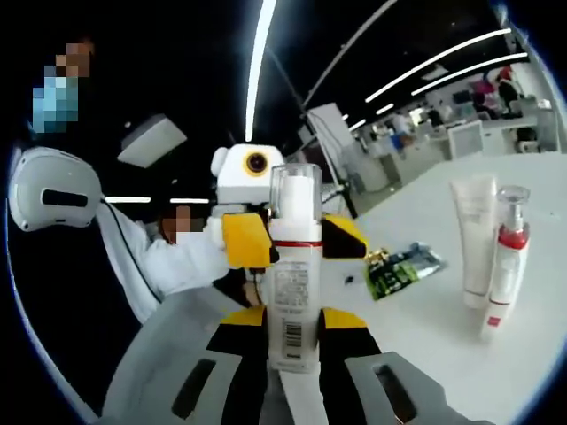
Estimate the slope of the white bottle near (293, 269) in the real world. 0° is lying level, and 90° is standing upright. 58 degrees
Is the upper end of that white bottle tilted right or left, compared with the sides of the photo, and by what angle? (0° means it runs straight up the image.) right by 1 degree
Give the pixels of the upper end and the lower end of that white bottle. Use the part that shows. (295, 163) and (291, 373)
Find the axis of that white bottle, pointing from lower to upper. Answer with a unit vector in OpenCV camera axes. x=0.02, y=-0.99, z=0.12
